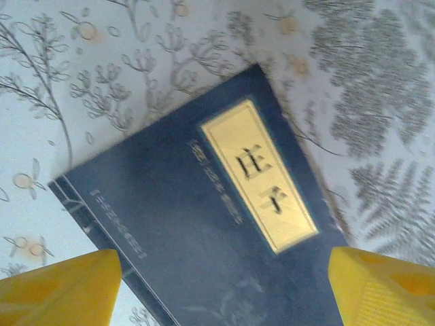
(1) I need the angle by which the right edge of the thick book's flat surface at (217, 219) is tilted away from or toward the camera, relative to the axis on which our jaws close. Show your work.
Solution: Normal (right, down, forward): (0.09, 0.22, -0.97)
Line between the fingertips: (1.00, -0.02, -0.02)
Result: away by 6°
